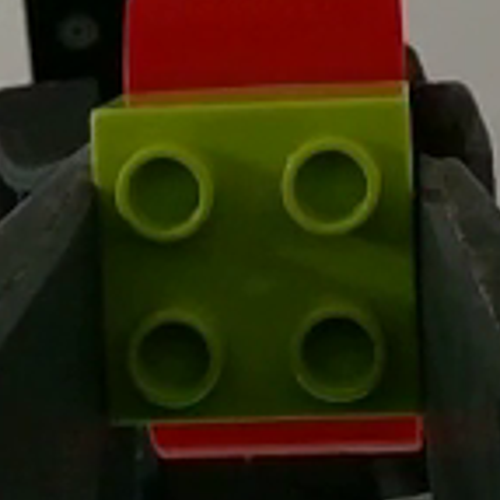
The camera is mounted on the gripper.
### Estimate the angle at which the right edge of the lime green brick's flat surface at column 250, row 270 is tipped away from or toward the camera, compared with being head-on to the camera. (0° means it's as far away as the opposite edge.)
Toward the camera by 7 degrees.

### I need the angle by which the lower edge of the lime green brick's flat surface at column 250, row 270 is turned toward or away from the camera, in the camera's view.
Away from the camera by 9 degrees.

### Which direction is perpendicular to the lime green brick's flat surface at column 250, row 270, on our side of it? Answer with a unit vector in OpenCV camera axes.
[-0.11, 0.13, -0.98]

